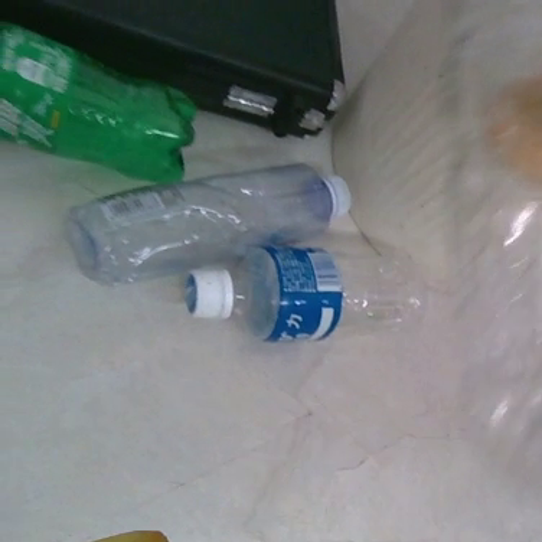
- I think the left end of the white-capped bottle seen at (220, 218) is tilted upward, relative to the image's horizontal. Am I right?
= No
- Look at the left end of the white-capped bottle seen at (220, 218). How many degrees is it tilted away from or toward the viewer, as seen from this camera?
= 26 deg toward
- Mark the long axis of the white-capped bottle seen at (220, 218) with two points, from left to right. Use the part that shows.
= (73, 250) and (348, 190)
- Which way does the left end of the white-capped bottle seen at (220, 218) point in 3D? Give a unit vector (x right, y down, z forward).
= [-0.84, 0.28, -0.46]
